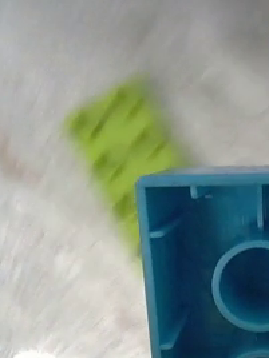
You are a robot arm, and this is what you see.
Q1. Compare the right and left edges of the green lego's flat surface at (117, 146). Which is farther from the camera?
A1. left

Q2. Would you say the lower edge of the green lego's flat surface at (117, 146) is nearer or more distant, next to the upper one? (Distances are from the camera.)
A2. nearer

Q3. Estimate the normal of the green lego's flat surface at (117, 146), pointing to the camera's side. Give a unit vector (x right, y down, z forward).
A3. [-0.27, -0.09, -0.96]

